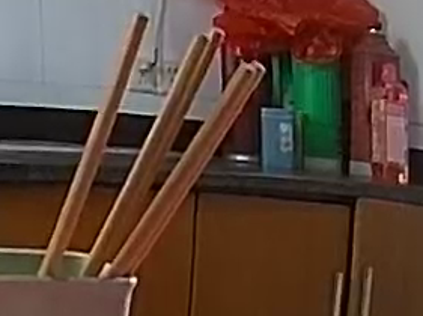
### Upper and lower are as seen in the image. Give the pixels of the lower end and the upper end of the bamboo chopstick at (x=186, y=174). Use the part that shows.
(x=113, y=283) and (x=256, y=64)

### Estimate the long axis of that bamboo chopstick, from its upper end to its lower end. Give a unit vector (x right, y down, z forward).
x=-0.57, y=0.81, z=0.15

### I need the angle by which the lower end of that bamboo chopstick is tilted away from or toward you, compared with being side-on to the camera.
away by 11 degrees

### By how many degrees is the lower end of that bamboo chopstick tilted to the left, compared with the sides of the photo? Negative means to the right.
33

